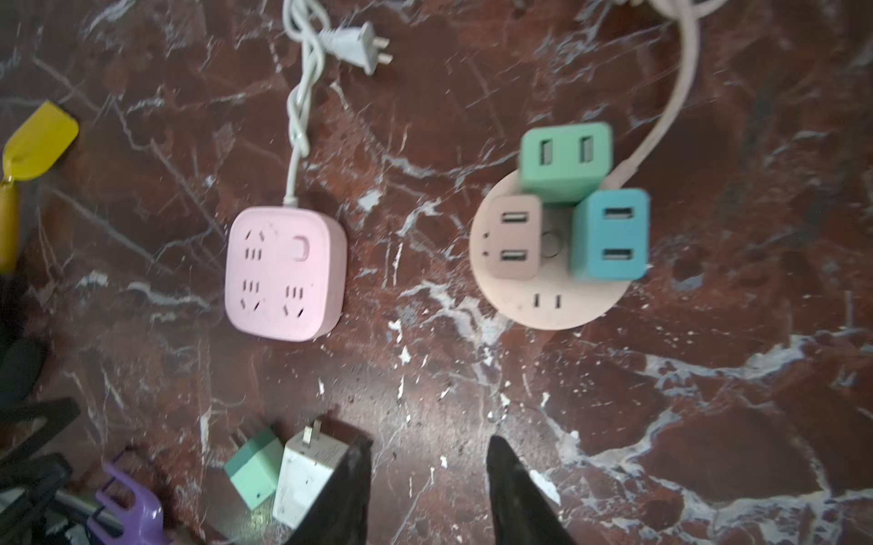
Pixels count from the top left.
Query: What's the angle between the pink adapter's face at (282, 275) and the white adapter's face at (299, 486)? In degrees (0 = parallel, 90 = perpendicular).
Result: 2 degrees.
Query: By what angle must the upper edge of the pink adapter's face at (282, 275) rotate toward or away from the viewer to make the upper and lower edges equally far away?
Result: 0 degrees.
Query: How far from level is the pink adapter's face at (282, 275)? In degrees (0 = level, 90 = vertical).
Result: 0 degrees.
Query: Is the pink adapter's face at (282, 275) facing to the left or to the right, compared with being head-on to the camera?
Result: To the left.
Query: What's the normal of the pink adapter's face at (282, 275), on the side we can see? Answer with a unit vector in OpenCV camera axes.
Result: (-0.23, -0.01, -0.97)
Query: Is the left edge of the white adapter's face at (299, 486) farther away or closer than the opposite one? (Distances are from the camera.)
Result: Farther away.
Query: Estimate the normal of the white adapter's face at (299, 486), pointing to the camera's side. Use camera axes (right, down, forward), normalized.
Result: (-0.26, -0.01, -0.97)
